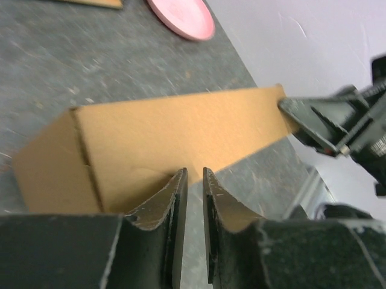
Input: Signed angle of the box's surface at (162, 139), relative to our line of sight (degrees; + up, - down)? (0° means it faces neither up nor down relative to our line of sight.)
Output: 15
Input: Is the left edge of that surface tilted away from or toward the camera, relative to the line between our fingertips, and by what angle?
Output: 41° toward
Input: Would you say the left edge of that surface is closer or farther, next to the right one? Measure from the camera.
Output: closer
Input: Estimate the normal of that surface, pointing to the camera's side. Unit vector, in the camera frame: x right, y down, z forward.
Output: (0.65, -0.20, -0.74)
